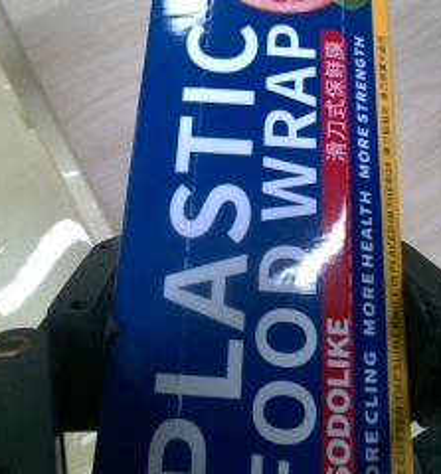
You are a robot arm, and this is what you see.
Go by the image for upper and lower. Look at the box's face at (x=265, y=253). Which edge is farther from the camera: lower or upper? upper
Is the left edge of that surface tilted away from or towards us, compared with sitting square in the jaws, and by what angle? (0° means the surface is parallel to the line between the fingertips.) 0°
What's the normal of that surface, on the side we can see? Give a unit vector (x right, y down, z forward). [0.03, -0.26, -0.96]
